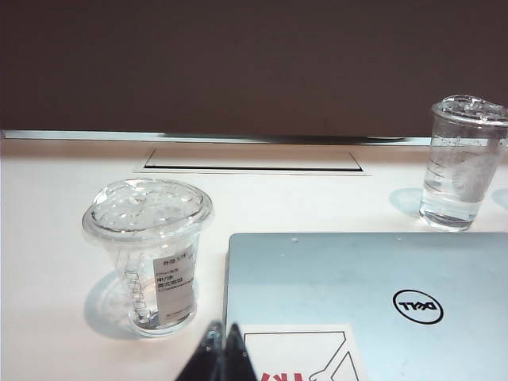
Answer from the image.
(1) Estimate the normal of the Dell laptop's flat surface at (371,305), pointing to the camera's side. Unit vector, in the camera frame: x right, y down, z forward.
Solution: [0.03, -0.89, -0.45]
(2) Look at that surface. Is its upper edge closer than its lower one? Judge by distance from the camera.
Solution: No
